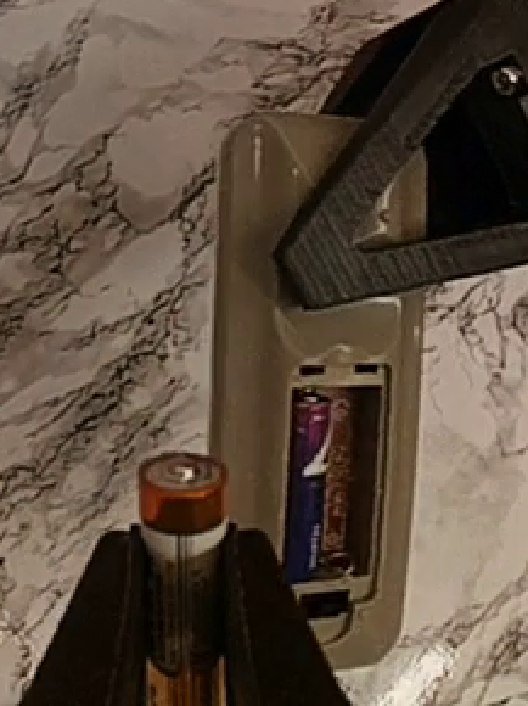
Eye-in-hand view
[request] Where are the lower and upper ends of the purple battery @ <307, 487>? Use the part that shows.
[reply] <299, 583> and <313, 390>
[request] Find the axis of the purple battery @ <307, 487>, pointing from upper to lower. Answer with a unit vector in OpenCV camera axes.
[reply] x=-0.04, y=0.99, z=0.10
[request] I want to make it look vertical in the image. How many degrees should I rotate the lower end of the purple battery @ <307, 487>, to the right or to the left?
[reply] Turn it to the right by 4°.
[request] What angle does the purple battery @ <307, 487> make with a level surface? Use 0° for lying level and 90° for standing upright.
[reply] 29°.
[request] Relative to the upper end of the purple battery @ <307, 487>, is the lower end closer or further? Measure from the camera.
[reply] Further.
